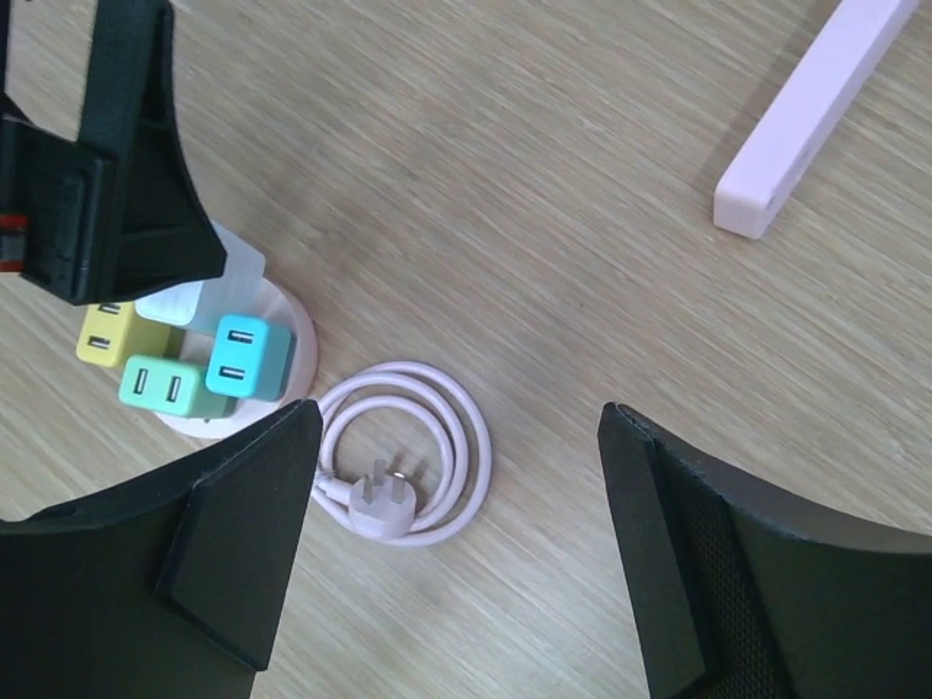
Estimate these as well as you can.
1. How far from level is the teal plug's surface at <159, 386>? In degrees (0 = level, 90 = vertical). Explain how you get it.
Normal (right, down, forward): x=-0.09, y=-0.12, z=-0.99
Up: x=-0.09, y=-0.13, z=-0.99
Result: 1 degree
